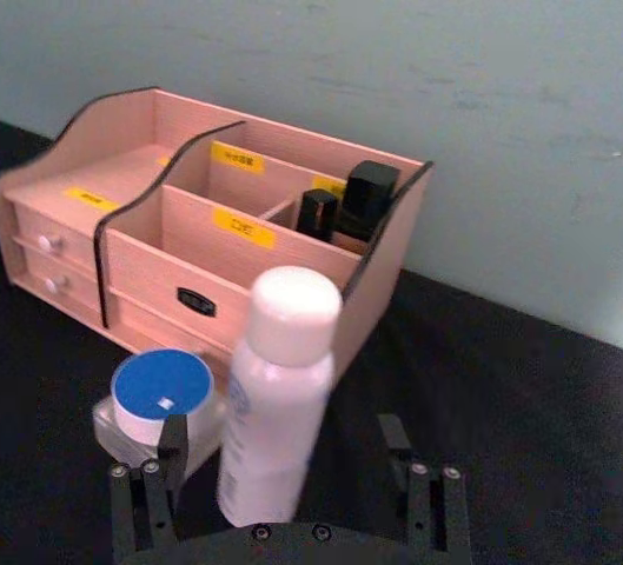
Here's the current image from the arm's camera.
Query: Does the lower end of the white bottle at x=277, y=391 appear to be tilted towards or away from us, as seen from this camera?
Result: Away.
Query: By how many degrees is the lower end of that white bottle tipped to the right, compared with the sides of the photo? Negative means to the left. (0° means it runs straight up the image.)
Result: -9
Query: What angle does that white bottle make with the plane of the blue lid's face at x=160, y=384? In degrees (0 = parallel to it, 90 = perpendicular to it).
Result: 86 degrees.
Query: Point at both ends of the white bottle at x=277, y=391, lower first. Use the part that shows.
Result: x=254, y=530 and x=297, y=266
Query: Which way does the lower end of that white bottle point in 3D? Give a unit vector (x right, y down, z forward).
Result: x=-0.16, y=0.87, z=0.47
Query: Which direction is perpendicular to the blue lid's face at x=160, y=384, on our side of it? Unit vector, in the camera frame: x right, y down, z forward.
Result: x=0.14, y=-0.83, z=-0.53
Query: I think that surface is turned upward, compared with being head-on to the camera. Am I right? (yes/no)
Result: Yes.
